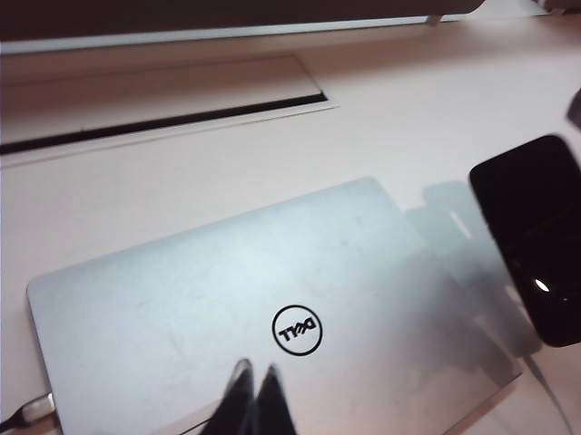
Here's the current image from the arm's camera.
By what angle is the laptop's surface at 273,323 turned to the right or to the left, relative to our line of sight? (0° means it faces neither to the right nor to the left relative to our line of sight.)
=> 12 degrees right
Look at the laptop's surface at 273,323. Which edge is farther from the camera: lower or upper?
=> upper
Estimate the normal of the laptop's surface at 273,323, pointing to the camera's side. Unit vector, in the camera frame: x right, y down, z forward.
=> (0.24, -0.58, -0.78)
